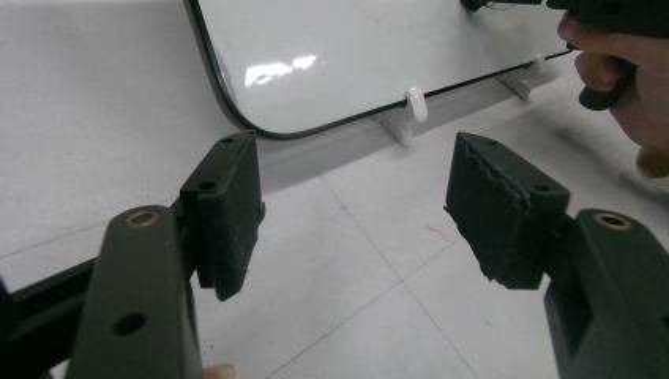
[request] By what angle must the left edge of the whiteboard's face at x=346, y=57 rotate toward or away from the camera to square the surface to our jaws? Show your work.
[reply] Normal (right, down, forward): x=0.56, y=0.02, z=-0.82
Line between the fingertips: x=1.00, y=0.00, z=0.00
Result: turn it away from the camera by 34 deg
